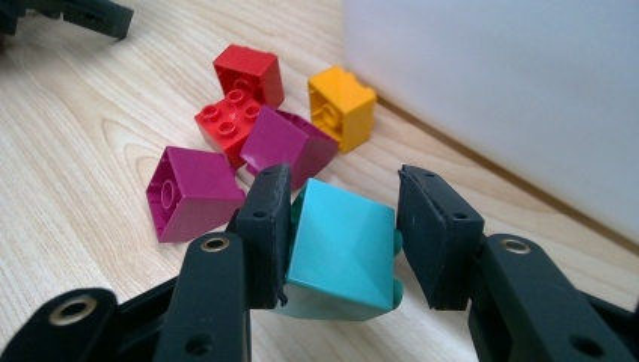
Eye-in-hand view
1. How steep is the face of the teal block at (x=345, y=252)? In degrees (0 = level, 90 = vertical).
17°
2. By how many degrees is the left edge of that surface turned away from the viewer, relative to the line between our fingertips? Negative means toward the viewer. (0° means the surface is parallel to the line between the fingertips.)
-14
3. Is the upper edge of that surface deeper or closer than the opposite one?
deeper
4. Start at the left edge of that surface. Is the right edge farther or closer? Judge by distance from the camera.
farther
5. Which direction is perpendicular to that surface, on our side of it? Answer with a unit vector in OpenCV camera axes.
(0.24, -0.59, -0.77)
